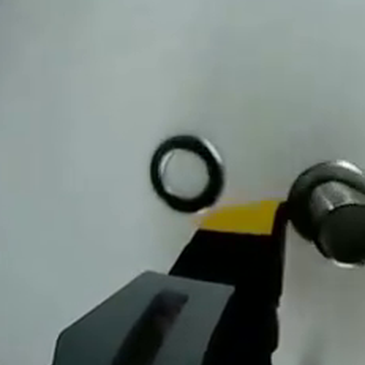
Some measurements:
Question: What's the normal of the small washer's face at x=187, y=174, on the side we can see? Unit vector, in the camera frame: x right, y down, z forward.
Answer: (-0.33, 0.07, -0.94)

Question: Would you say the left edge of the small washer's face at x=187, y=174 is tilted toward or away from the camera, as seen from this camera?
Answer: away from the camera

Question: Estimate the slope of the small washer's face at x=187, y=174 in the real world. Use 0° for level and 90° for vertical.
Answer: 0 deg

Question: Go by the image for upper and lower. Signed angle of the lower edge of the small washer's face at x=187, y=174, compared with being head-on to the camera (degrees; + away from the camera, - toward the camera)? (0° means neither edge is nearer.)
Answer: 3

